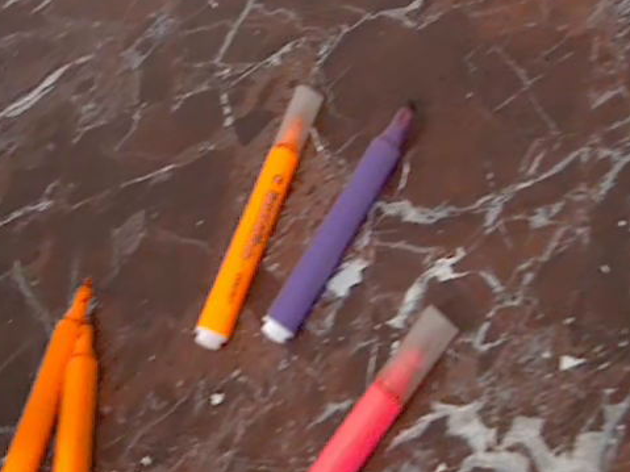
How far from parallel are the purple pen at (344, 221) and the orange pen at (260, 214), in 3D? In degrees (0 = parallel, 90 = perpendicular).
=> 17 degrees
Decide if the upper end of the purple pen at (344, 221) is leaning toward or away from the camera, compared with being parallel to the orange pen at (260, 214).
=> Toward the camera
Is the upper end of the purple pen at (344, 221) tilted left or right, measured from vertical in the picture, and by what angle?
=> Right by 31 degrees
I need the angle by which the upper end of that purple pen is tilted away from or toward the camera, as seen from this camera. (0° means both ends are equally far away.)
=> Away from the camera by 8 degrees
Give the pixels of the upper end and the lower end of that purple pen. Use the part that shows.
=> (412, 108) and (271, 340)
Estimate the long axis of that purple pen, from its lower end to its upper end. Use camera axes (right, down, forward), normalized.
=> x=0.55, y=-0.83, z=0.11
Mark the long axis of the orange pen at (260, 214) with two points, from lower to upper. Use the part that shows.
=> (206, 347) and (311, 88)
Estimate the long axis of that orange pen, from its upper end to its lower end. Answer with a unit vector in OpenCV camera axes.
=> x=-0.34, y=0.89, z=-0.31
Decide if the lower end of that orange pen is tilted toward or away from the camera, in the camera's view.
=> Toward the camera
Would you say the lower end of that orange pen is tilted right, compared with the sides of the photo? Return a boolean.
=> False
